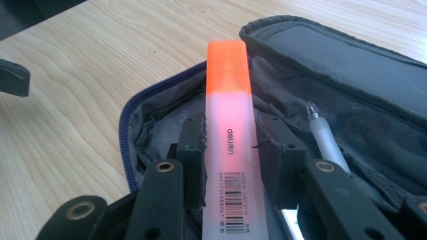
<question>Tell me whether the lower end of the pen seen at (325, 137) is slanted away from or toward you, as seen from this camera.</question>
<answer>Toward.</answer>
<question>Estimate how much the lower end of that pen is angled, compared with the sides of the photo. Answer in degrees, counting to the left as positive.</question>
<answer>-27</answer>
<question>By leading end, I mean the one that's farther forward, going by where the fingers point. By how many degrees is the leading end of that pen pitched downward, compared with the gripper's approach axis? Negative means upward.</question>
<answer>-38</answer>
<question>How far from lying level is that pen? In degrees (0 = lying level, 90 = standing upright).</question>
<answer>1 degree.</answer>
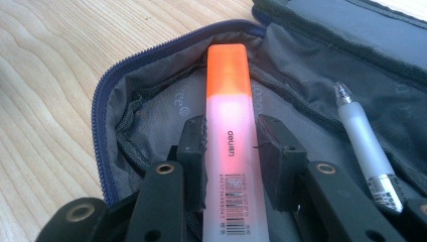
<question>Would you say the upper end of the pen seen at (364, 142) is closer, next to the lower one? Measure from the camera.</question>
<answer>No.</answer>
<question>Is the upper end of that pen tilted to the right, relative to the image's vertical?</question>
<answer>No.</answer>
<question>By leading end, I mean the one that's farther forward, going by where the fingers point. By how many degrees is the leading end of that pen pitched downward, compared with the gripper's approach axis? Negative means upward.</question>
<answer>-45</answer>
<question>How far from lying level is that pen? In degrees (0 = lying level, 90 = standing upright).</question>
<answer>3 degrees.</answer>
